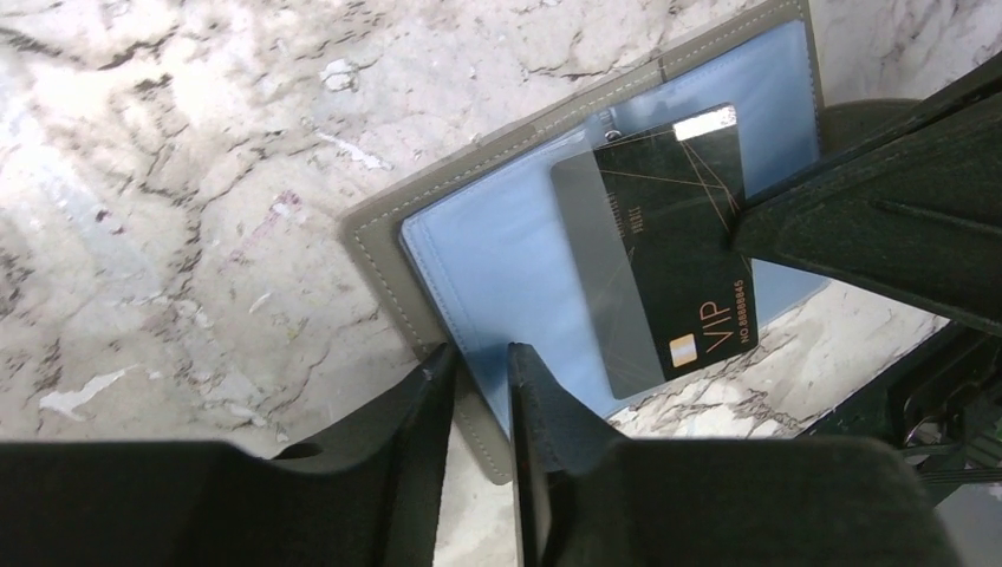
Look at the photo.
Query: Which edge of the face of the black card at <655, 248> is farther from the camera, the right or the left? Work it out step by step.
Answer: Normal (right, down, forward): [0.14, 0.36, -0.92]
Result: the right edge
